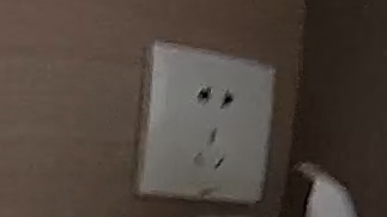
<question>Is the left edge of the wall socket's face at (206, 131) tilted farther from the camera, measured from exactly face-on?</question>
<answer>No</answer>
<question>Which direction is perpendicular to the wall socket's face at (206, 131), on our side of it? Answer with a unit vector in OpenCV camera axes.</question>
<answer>[0.60, 0.08, -0.80]</answer>
